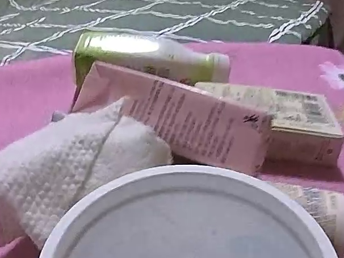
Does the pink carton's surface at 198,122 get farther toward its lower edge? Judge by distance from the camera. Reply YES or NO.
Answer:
NO
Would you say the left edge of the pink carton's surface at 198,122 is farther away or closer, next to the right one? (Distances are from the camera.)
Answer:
farther away
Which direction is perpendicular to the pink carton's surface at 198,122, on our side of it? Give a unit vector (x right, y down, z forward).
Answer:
(-0.31, -0.20, -0.93)
